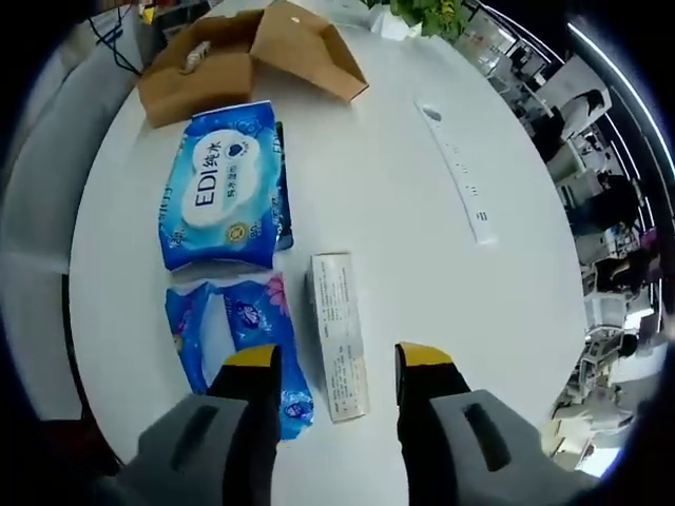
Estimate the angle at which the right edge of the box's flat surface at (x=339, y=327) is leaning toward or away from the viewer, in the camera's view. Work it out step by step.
Normal (right, down, forward): (0.26, -0.26, -0.93)
Result: 15° away from the viewer
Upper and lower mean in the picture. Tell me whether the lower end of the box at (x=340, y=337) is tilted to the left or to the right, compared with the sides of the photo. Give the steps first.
Ends: lower (x=354, y=419); upper (x=327, y=253)
Result: to the right
